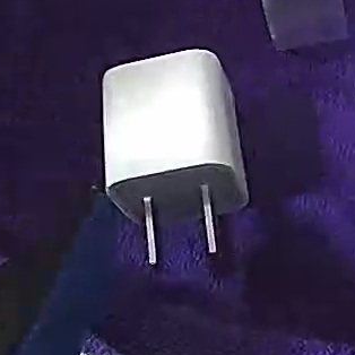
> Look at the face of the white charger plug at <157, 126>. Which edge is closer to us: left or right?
The right edge
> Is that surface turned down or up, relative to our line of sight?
Up
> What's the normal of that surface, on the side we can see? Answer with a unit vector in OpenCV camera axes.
x=-0.32, y=-0.42, z=-0.85
